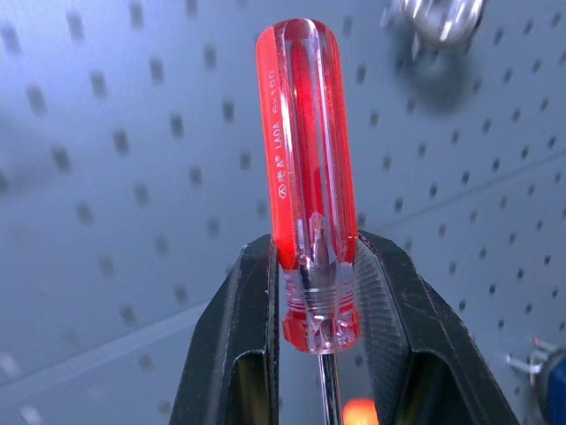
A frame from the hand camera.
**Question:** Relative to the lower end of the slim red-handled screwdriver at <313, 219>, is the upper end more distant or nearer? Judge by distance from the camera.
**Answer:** nearer

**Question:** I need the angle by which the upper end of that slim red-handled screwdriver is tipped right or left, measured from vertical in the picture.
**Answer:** left by 6 deg

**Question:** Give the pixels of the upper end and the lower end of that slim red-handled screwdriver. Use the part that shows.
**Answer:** <293, 19> and <333, 424>

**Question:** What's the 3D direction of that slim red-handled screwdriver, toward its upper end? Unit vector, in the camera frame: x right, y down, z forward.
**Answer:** x=-0.11, y=-0.98, z=-0.14

